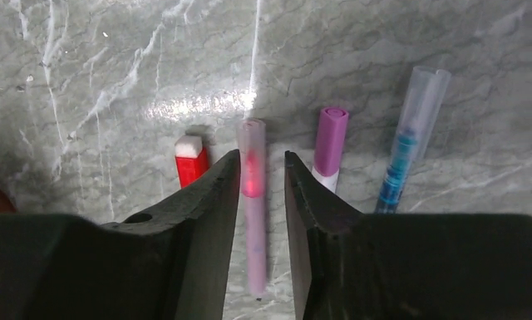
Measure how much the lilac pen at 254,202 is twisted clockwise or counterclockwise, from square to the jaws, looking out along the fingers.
0 deg
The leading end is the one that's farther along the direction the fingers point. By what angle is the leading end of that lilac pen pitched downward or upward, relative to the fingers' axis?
68 deg upward
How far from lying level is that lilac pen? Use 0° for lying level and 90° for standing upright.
2 deg
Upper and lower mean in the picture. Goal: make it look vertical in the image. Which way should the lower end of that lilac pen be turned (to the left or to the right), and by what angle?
Turn it 2 deg to the left
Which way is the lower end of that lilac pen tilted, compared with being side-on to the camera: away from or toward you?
Away from me
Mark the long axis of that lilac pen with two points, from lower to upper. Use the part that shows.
258,298 and 250,118
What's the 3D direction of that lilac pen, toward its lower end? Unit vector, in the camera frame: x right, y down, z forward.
[0.01, 0.82, 0.57]
